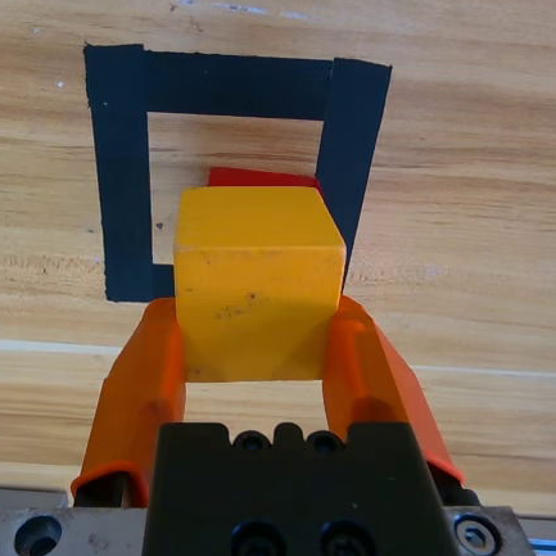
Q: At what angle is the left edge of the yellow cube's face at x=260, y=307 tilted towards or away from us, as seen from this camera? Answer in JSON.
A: {"direction": "towards", "degrees": 4}
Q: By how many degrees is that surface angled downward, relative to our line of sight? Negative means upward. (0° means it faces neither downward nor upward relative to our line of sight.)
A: 34
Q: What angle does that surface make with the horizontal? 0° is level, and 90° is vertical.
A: 3°.
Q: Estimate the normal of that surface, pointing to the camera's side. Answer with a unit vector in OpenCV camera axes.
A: (0.09, 0.51, -0.86)
